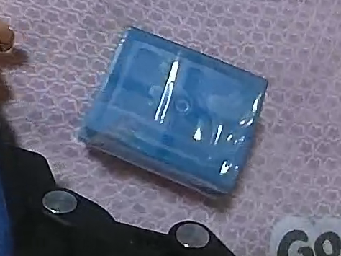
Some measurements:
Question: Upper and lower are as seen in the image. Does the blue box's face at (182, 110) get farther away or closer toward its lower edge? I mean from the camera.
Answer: closer

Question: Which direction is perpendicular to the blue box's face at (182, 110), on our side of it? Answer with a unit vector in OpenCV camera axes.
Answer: (0.10, -0.12, -0.99)

